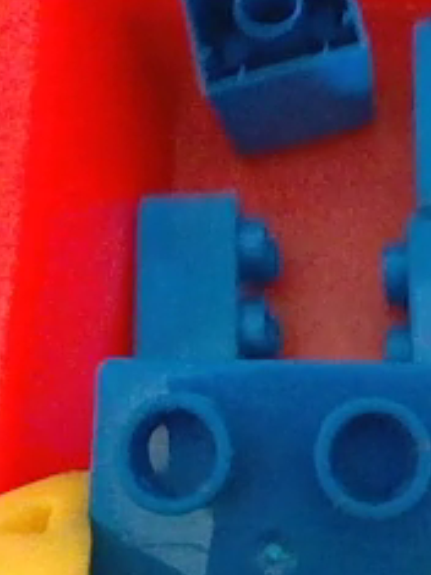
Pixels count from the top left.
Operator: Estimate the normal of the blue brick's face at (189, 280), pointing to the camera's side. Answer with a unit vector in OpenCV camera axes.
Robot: x=-0.18, y=-0.18, z=-0.97
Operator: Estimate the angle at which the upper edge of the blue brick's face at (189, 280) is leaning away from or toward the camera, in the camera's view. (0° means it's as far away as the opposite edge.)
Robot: away from the camera by 11°
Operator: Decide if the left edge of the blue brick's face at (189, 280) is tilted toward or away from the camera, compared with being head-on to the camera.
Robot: away from the camera
